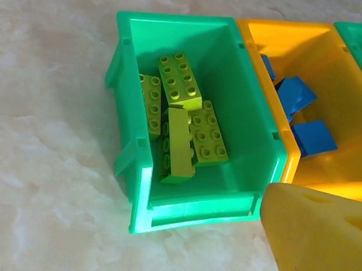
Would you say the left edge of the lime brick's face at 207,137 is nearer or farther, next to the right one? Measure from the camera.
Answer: Nearer
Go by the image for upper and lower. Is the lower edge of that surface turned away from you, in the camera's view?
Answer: No
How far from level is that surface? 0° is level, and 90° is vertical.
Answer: 2°
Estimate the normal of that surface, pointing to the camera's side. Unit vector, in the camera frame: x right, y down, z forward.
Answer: x=0.36, y=-0.36, z=-0.86
